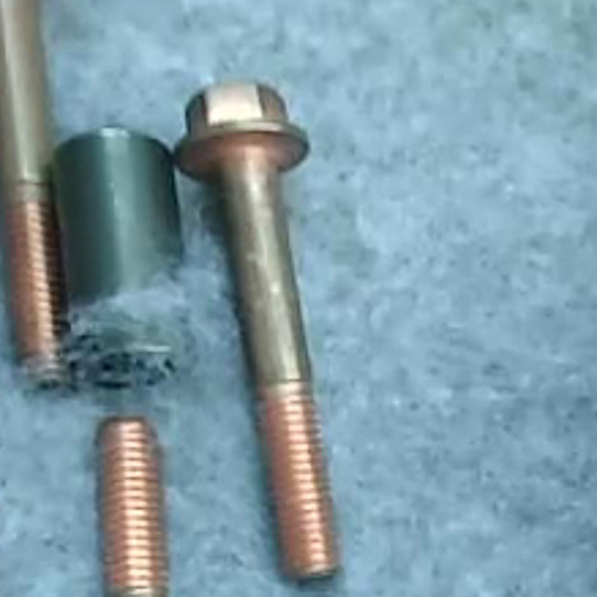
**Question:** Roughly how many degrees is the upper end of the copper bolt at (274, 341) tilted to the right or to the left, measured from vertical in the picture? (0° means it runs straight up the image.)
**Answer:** 10 degrees left.

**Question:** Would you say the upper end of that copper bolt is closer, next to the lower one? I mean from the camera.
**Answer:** No.

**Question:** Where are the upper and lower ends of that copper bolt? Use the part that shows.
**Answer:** (230, 82) and (314, 578)

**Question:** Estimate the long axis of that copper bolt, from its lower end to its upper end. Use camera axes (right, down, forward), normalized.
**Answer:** x=-0.15, y=-0.95, z=0.28

